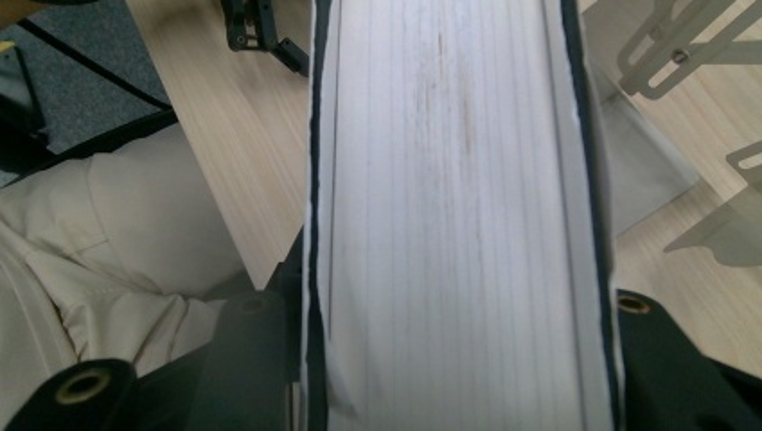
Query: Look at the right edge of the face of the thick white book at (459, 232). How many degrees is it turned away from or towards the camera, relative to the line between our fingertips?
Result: Towards the camera by 6°.
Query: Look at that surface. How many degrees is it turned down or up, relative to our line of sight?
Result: Up by 6°.
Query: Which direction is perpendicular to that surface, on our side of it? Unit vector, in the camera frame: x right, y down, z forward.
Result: x=-0.09, y=-0.14, z=-0.99
